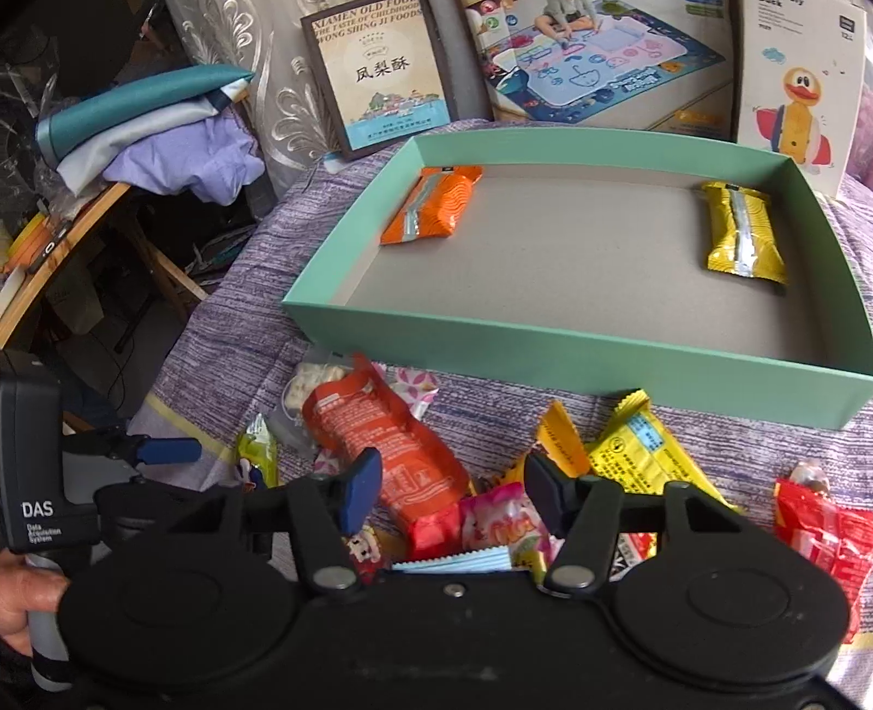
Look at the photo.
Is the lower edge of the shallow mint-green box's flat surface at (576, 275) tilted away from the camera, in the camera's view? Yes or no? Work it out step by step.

Normal (right, down, forward): [-0.29, -0.55, -0.78]
Result: No.

